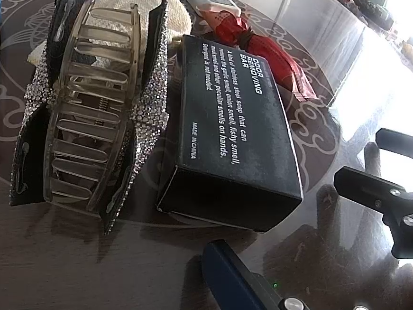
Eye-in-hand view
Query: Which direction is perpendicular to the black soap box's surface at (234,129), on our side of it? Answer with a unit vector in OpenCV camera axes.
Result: (0.36, -0.57, -0.74)
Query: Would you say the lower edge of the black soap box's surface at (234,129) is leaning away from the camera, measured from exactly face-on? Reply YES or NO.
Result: NO
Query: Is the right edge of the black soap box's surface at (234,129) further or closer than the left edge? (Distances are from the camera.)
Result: further
